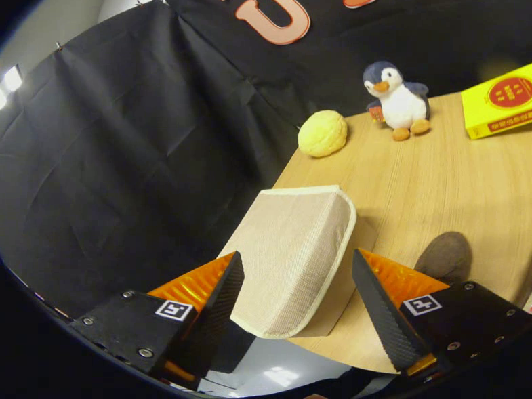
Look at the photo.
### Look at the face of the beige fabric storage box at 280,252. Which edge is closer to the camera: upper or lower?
the lower edge

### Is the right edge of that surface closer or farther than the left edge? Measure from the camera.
closer

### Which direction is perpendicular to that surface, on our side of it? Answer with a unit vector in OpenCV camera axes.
(-0.69, -0.50, -0.52)

